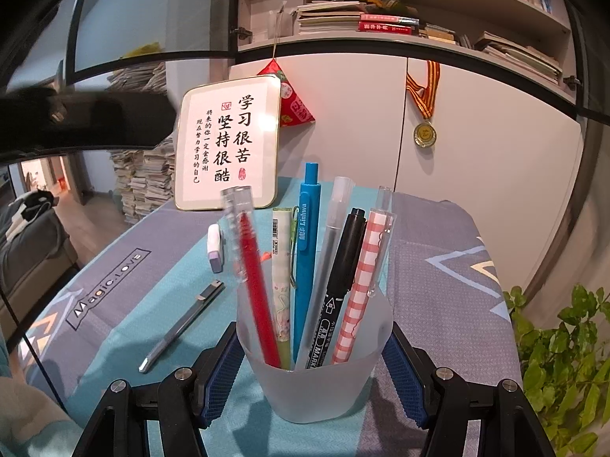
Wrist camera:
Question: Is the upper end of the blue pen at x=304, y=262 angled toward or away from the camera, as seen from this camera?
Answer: Toward the camera

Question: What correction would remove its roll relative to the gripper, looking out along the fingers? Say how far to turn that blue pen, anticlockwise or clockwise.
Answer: Turn it anticlockwise by 5 deg

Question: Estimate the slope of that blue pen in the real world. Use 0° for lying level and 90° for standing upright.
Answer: 70 deg

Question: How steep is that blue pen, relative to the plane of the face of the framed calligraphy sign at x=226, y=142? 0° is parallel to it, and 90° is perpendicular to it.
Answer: 6 deg

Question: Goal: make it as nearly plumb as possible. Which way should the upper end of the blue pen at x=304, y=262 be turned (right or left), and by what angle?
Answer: Turn it left by 6 deg

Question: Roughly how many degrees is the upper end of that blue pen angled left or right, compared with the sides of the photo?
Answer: Right by 5 deg

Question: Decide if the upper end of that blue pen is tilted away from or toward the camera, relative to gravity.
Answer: Away from the camera

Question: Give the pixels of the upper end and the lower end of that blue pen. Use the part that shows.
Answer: x=313, y=163 and x=297, y=362

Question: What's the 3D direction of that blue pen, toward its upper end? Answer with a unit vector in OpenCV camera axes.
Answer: [0.08, -0.98, -0.20]

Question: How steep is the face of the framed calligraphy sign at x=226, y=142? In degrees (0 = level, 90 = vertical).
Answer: 65 deg

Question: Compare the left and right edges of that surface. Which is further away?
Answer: The left edge

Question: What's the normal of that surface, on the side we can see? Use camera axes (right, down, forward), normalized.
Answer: [-0.08, 0.10, -0.99]

